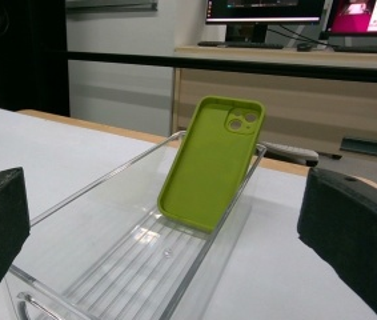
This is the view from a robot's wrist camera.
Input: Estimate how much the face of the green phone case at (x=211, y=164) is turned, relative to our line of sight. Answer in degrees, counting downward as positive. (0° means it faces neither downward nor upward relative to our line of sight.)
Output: -27
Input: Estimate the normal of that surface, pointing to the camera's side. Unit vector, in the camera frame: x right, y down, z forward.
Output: (-0.15, -0.46, -0.87)
